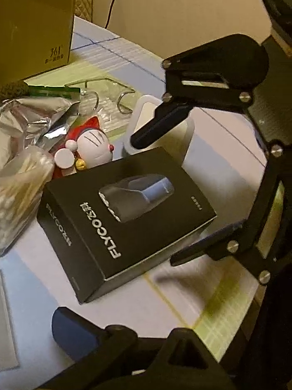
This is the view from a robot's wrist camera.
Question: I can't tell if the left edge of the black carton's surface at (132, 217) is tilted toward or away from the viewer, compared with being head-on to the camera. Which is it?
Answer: toward

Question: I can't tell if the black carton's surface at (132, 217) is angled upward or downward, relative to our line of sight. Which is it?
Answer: up

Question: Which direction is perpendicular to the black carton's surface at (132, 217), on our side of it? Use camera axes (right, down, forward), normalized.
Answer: x=0.41, y=-0.59, z=-0.70

